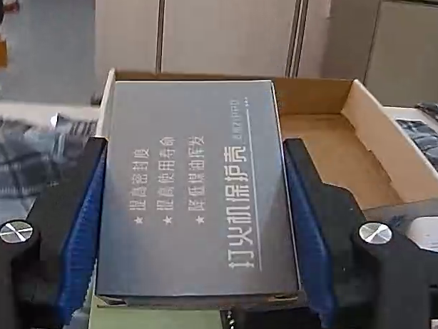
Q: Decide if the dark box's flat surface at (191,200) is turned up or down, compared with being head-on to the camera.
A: up
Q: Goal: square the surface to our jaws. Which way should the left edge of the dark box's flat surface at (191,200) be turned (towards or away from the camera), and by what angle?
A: turn it towards the camera by 2°
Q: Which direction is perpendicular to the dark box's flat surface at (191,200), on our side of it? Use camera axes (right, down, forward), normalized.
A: (0.02, -0.51, -0.86)
